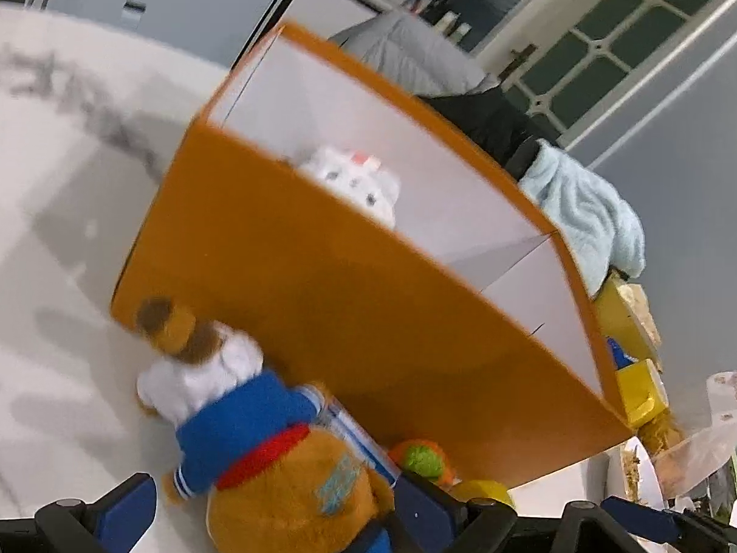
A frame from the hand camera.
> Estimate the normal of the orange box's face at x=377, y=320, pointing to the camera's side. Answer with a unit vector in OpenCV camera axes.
(-0.02, 0.65, -0.76)
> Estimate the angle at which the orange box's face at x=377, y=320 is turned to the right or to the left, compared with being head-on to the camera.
Left by 1°.
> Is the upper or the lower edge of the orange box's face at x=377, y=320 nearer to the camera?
Upper.
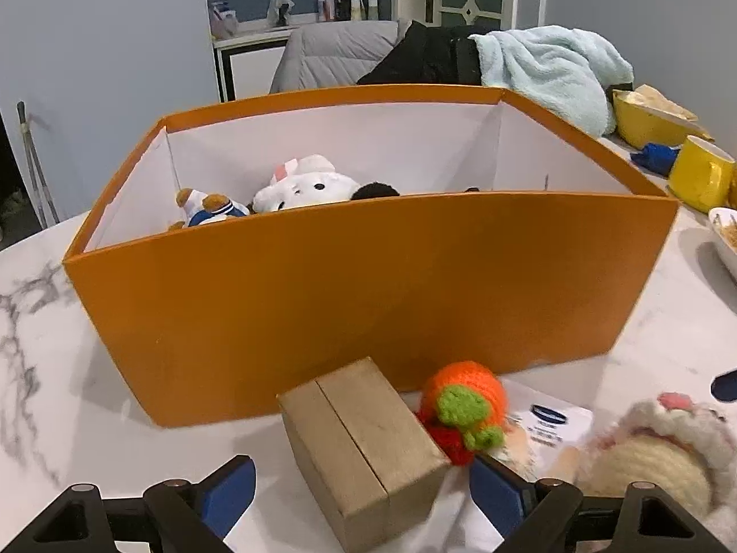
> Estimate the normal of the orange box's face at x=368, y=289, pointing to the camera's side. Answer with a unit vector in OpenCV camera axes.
(0.20, 0.59, -0.78)
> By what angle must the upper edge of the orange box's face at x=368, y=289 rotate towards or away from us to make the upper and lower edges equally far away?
Turn it away from us by 39°.
